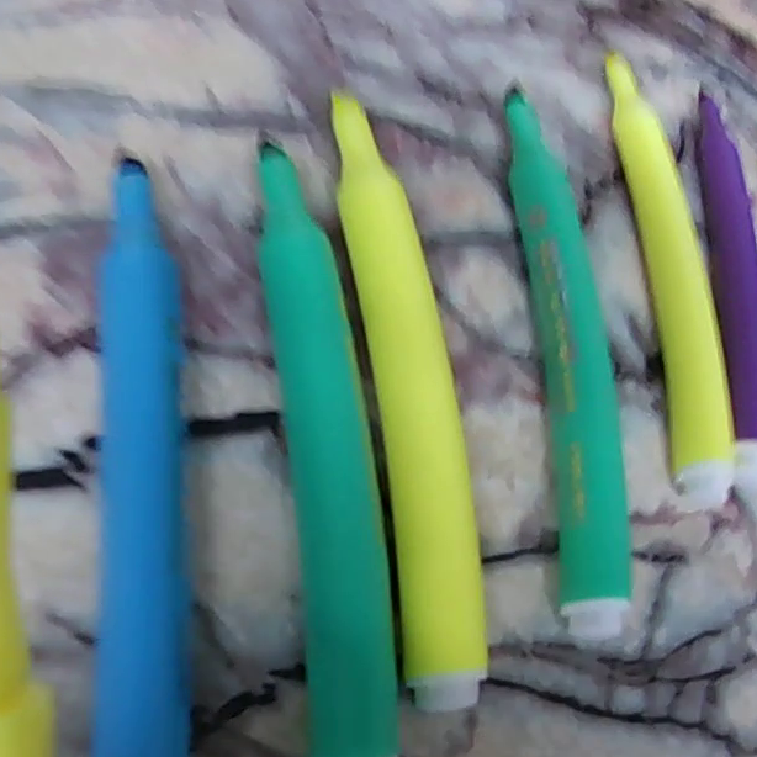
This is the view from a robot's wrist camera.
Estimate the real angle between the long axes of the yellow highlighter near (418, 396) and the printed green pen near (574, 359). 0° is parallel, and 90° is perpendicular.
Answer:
7 deg
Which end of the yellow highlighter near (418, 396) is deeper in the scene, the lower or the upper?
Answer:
The upper end
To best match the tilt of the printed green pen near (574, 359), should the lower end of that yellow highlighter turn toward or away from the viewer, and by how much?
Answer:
Turn it toward the viewer by 2 deg
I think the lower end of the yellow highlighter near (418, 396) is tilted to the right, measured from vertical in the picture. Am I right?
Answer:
Yes
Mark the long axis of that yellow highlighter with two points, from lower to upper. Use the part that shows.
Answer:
(449, 709) and (337, 94)
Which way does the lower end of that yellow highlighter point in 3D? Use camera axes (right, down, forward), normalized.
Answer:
(0.15, 0.91, -0.38)
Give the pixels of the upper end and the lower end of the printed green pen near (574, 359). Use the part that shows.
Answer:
(504, 89) and (594, 638)
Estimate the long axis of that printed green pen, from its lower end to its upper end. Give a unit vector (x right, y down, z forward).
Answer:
(-0.04, -0.91, 0.42)
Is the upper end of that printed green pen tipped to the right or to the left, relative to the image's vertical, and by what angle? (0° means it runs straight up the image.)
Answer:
To the left by 9 deg
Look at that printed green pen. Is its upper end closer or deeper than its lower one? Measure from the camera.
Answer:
Deeper
